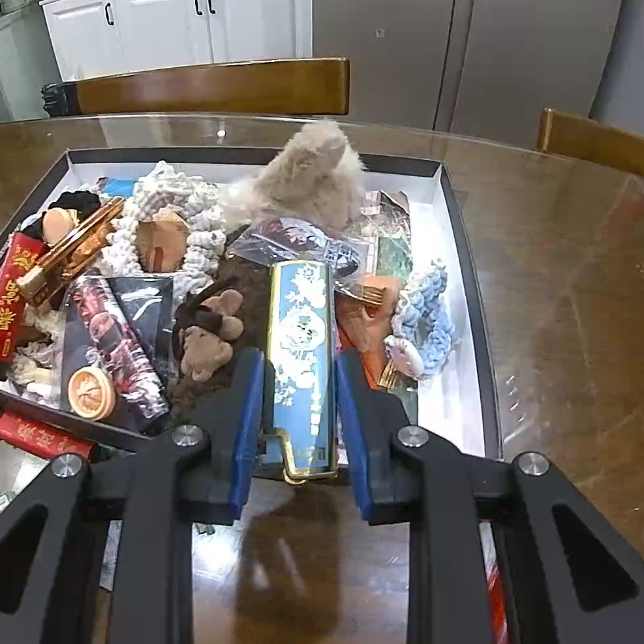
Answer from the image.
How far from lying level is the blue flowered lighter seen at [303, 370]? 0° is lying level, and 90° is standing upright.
4 degrees.

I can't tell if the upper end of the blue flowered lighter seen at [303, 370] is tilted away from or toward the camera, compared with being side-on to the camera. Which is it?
Away.

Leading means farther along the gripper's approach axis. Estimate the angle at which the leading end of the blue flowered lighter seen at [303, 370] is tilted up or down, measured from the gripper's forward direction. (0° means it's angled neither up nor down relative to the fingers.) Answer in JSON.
{"direction": "up", "degrees": 37}

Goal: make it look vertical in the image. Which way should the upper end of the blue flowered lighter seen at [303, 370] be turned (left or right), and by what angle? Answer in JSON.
{"turn": "right", "degrees": 2}

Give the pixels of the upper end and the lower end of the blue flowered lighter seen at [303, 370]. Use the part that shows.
[299, 259] and [308, 480]

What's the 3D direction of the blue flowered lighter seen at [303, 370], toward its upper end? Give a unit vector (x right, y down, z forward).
[-0.06, -0.88, 0.47]

